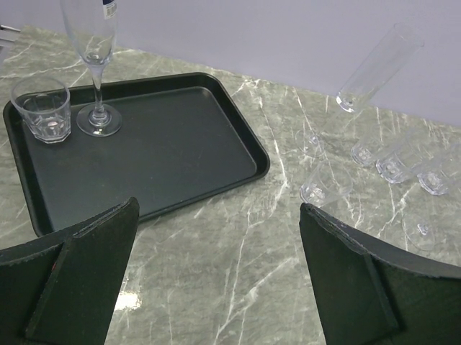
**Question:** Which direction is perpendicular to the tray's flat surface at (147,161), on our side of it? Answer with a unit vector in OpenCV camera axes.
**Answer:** [0.30, -0.51, -0.81]

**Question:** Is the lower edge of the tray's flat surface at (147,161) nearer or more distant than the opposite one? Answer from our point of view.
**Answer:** nearer

